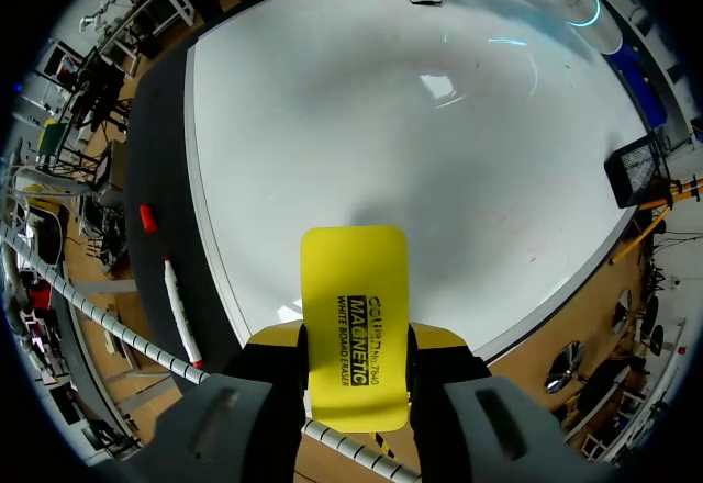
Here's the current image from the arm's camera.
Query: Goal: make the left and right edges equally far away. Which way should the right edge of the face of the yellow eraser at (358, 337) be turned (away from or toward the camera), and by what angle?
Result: 0°
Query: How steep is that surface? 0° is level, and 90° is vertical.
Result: 6°
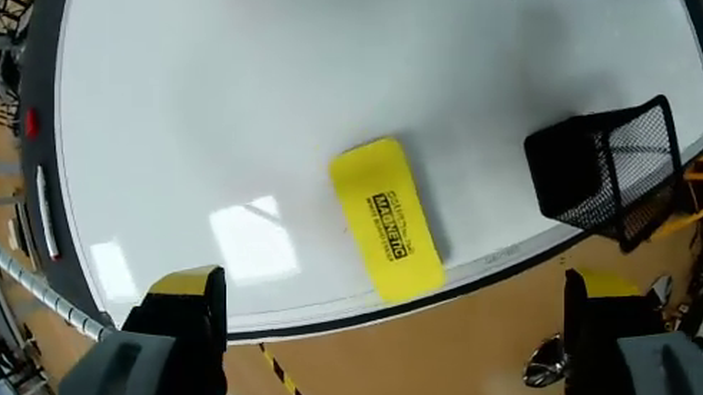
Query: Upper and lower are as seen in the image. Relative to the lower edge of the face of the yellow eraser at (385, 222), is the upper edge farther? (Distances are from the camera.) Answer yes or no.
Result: no
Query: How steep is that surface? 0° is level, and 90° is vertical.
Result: 2°
